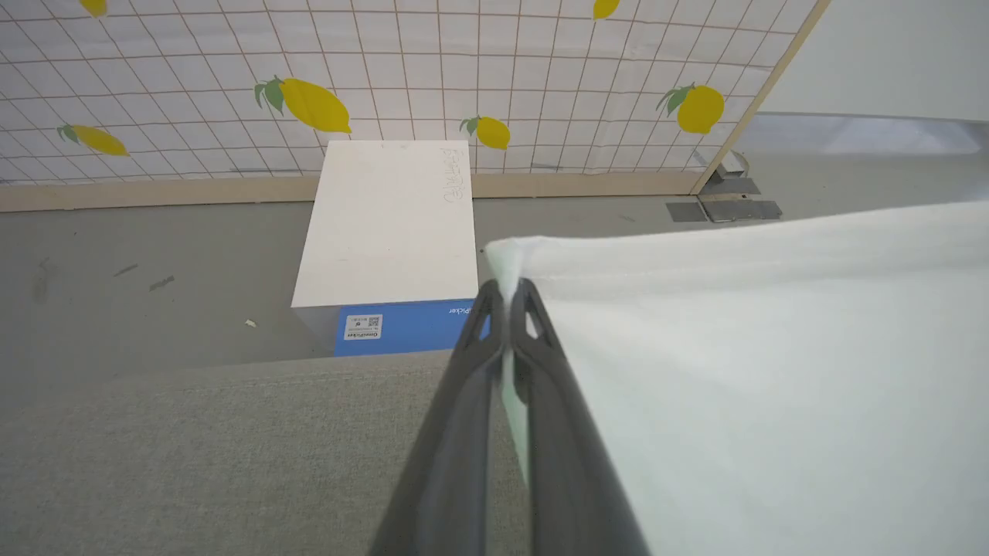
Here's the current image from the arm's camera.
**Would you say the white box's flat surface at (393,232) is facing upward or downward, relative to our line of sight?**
Upward.

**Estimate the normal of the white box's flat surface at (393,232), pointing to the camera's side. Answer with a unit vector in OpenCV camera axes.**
[0.06, -0.50, -0.86]

